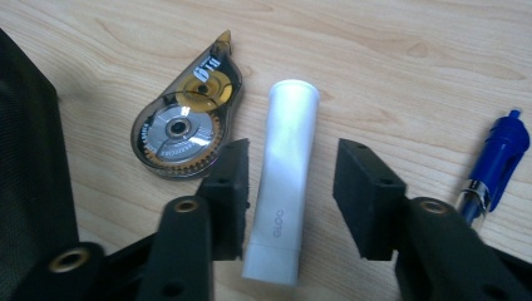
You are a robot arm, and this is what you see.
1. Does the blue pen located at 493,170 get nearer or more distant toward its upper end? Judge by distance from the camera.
More distant
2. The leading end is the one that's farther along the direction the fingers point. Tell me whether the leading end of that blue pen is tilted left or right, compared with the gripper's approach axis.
Right
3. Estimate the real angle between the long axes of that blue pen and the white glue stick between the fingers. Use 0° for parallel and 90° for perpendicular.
31 degrees
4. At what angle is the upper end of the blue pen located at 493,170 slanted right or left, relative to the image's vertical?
26 degrees right
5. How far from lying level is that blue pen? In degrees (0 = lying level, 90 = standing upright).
2 degrees
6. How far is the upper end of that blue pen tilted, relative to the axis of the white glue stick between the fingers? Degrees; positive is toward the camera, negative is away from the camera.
-21
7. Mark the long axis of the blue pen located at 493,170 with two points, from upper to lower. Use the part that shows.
522,111 and 466,224
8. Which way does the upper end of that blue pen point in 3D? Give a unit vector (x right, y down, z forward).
x=0.63, y=-0.71, z=0.32
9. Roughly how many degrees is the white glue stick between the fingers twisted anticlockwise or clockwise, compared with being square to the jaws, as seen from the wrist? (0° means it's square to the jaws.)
9 degrees clockwise
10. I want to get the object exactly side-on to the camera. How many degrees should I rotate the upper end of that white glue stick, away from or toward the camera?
Turn it 15 degrees toward the camera
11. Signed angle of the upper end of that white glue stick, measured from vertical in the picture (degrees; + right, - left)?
7
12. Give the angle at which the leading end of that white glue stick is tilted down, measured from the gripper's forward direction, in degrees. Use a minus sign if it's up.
-54
